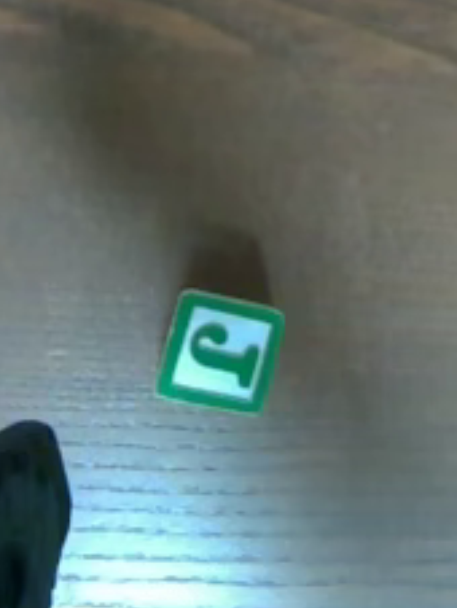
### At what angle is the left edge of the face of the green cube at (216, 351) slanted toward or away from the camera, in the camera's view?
2° toward.

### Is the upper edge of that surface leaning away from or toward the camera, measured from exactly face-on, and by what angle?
4° toward.

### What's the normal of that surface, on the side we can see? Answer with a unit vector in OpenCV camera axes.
[0.05, 0.02, -1.00]

